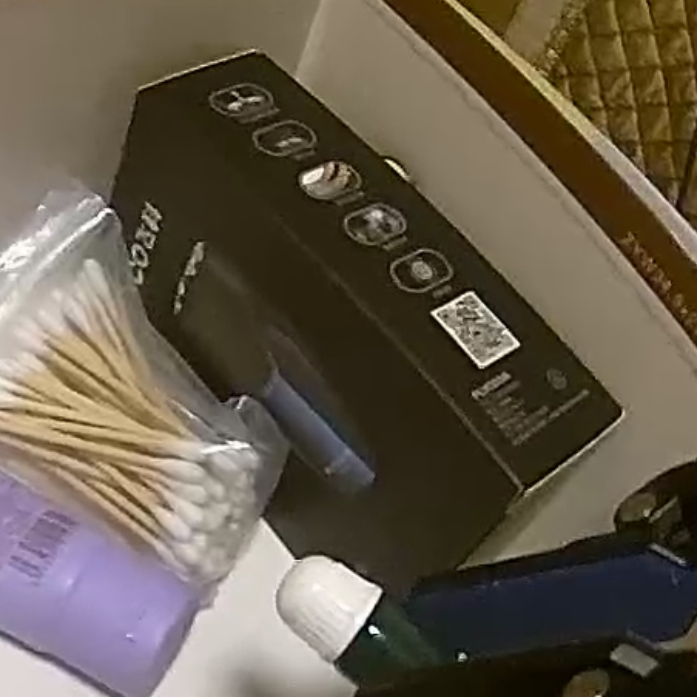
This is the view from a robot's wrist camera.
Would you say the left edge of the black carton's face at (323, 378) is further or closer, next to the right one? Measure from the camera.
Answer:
Further
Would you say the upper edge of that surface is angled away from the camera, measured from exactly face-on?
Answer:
No
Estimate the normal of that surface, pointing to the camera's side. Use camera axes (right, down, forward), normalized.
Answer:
[-0.65, 0.31, -0.70]
